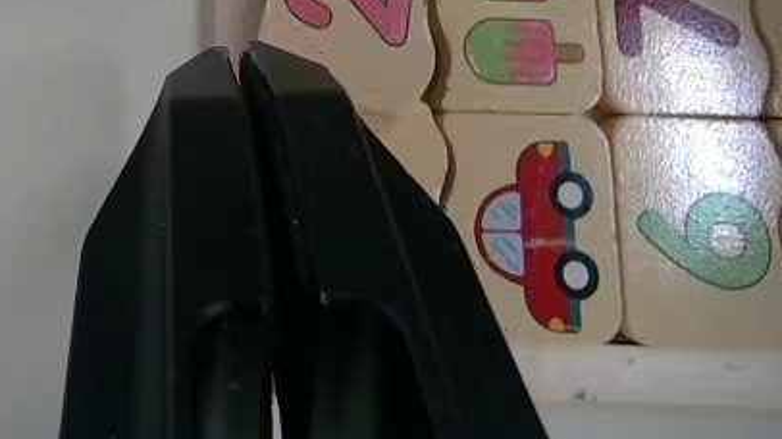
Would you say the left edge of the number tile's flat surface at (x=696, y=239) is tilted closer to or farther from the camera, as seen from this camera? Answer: Closer
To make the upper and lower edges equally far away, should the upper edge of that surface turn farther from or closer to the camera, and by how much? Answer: Turn it 3° farther from the camera
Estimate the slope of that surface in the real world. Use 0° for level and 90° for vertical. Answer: 3°
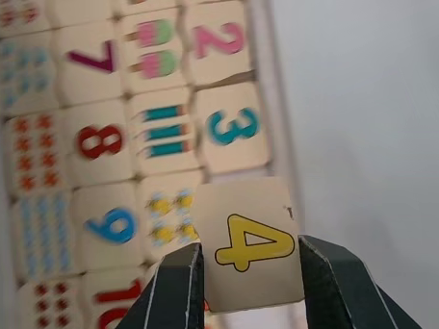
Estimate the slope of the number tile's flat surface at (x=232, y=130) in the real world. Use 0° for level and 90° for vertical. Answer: 1°
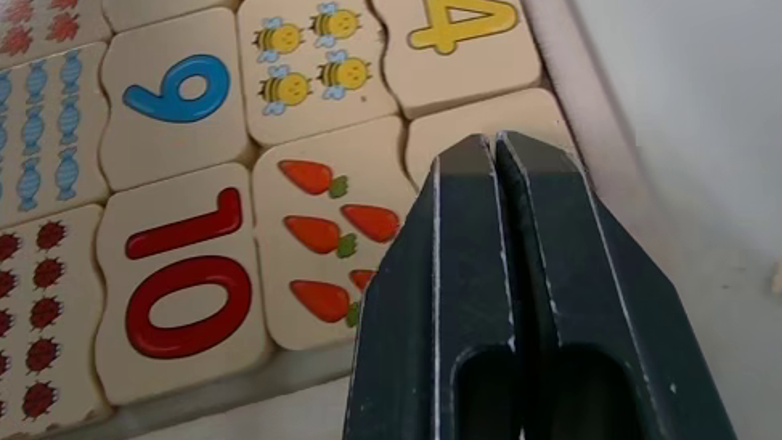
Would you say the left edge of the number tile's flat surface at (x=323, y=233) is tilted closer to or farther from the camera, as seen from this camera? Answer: Farther
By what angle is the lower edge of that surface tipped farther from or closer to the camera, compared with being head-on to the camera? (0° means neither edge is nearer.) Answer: 17° closer
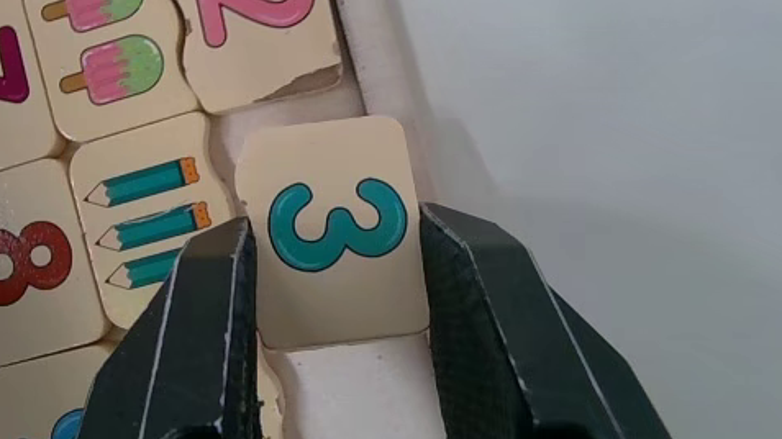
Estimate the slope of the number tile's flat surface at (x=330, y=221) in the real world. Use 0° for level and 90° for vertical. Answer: 19°
